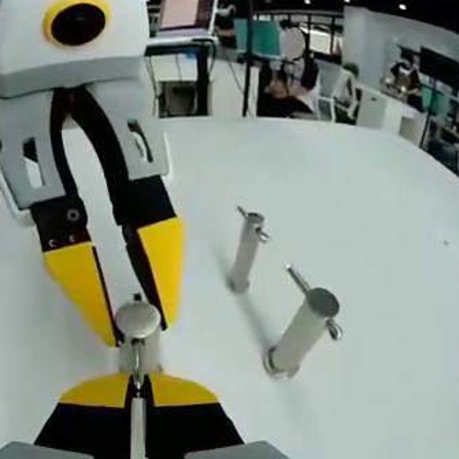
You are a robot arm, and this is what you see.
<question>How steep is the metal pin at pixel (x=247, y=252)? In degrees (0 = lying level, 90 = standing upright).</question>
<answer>89 degrees</answer>
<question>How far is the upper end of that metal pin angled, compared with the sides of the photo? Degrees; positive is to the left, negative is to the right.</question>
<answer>-17</answer>
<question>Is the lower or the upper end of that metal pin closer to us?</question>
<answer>The upper end</answer>
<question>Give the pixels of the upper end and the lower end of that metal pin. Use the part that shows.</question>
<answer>(x=258, y=212) and (x=234, y=292)</answer>
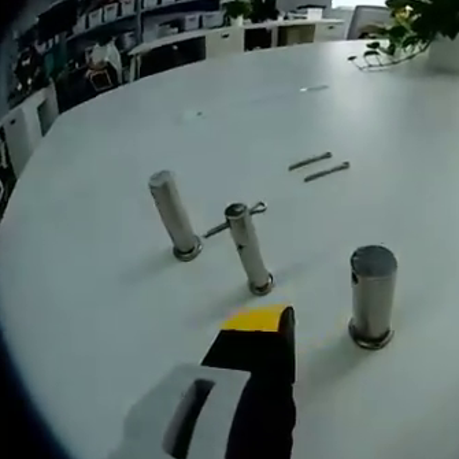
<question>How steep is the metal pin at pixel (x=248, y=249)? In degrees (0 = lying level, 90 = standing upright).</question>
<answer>89 degrees</answer>
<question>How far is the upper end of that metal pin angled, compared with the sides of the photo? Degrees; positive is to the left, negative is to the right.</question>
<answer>18</answer>
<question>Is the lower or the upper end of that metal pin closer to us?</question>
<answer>The upper end</answer>
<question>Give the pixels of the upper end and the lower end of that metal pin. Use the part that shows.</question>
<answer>(x=235, y=203) and (x=265, y=294)</answer>
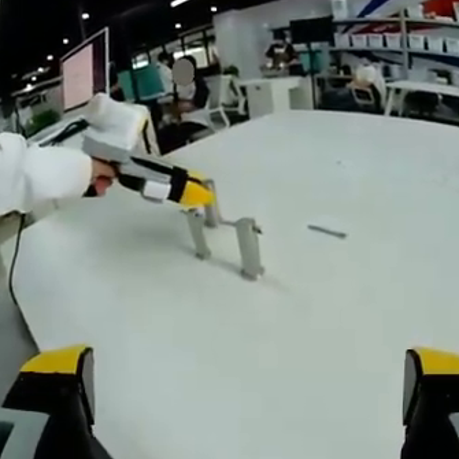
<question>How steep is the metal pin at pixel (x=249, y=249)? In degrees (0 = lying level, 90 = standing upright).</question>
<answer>89 degrees</answer>
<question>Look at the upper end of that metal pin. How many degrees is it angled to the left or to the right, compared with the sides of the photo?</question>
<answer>7 degrees to the left</answer>
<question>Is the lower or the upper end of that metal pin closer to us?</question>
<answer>The upper end</answer>
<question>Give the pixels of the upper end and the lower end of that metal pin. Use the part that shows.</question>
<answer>(x=245, y=218) and (x=253, y=280)</answer>
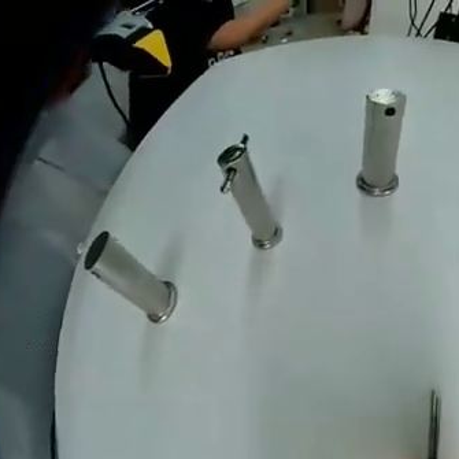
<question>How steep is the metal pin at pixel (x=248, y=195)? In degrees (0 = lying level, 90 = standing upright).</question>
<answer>88 degrees</answer>
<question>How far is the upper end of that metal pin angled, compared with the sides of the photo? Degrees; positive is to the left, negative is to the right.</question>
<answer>26</answer>
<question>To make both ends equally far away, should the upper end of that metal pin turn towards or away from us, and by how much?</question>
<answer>Turn it 44 degrees away from us</answer>
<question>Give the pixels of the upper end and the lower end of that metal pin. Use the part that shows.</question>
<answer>(x=225, y=144) and (x=274, y=245)</answer>
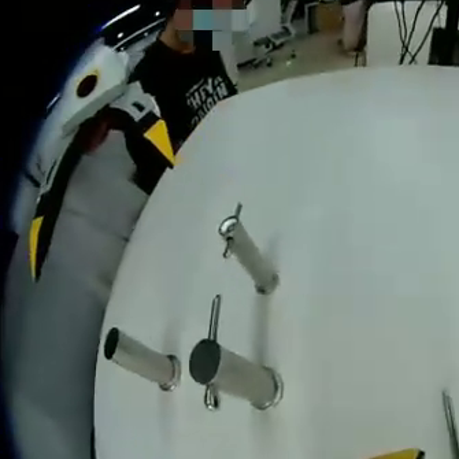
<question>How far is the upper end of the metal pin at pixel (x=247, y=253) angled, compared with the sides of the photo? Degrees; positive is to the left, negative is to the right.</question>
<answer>36</answer>
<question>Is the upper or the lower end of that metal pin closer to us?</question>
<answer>The upper end</answer>
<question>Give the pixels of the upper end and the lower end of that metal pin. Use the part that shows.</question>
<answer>(x=222, y=217) and (x=273, y=288)</answer>
